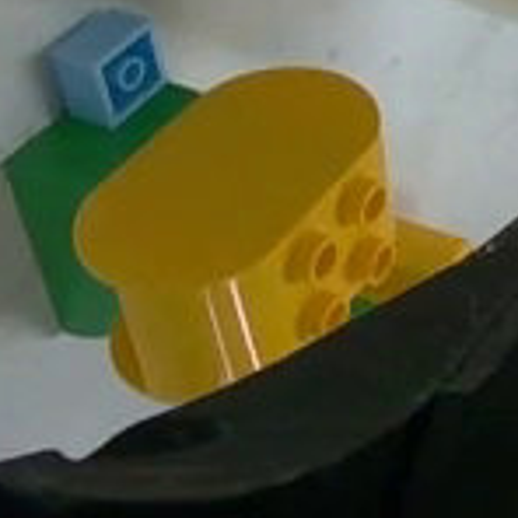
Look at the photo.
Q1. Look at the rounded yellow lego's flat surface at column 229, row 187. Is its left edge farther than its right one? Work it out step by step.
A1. Normal (right, down, forward): (-0.15, -0.69, -0.71)
Result: yes

